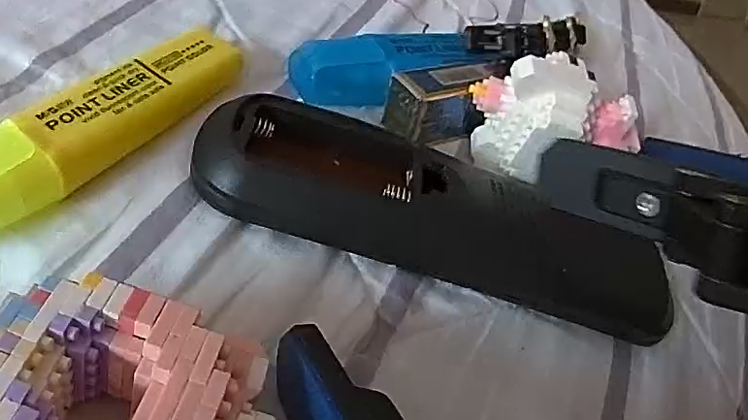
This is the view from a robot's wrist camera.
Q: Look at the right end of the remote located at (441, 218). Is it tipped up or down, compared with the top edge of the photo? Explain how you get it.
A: Ends: right (673, 317); left (198, 128)
Result: Down.
